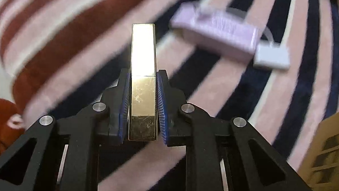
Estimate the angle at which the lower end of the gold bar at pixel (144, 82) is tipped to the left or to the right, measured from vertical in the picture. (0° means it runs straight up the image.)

0 deg.

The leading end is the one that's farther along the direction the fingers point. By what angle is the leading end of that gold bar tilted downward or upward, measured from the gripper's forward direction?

50 deg up.

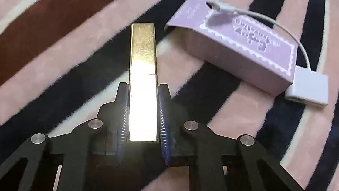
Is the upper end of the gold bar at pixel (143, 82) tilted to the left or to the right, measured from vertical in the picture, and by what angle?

1 deg left.

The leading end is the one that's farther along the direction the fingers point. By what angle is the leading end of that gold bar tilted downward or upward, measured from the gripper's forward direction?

39 deg up.

